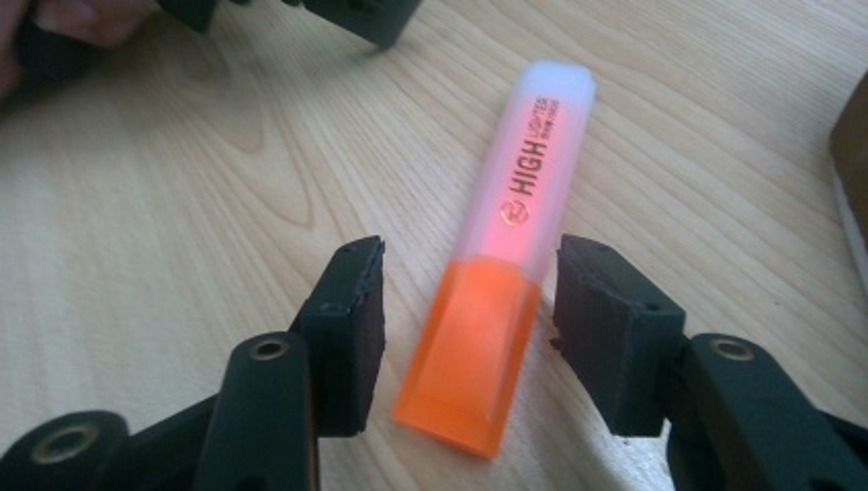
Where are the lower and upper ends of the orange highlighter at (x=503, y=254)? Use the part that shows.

(x=447, y=442) and (x=559, y=61)

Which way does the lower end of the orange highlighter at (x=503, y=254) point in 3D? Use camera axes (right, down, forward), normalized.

(-0.32, 0.85, -0.42)

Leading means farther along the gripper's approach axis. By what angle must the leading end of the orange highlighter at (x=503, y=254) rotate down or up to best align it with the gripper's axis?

turn it 46° down

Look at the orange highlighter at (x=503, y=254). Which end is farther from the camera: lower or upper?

the upper end

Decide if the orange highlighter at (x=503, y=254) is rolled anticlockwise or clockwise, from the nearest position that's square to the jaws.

clockwise

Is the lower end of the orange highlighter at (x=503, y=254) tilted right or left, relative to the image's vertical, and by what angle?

16° left

